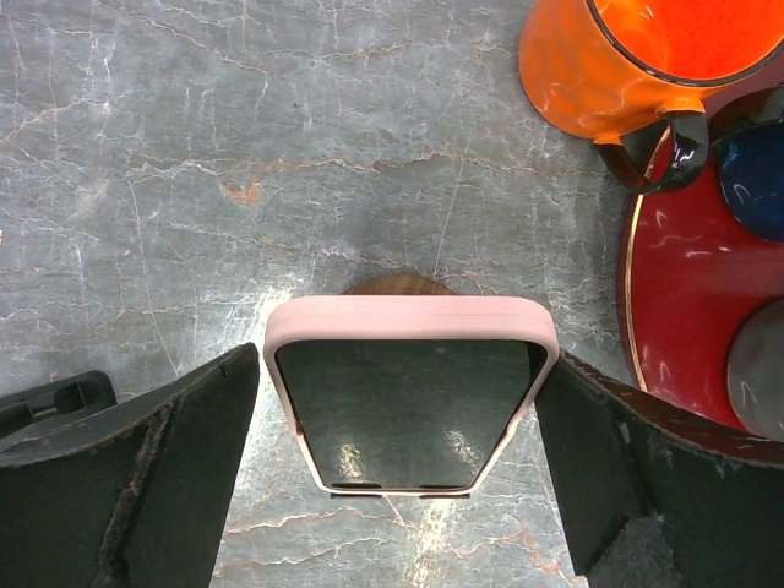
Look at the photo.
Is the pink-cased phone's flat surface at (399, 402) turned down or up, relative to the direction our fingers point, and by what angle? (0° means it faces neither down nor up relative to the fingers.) 3 degrees down.
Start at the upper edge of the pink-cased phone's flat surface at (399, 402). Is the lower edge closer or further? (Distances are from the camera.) Further.
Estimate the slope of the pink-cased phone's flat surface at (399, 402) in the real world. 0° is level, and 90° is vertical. 51 degrees.
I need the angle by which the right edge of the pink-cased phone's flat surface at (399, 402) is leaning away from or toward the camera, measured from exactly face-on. 0 degrees.
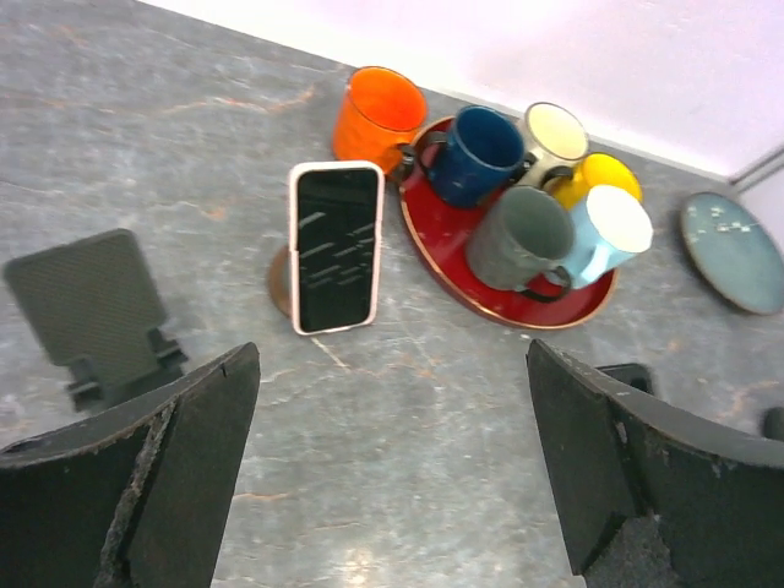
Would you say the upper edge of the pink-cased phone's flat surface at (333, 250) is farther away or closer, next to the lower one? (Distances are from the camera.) Closer.
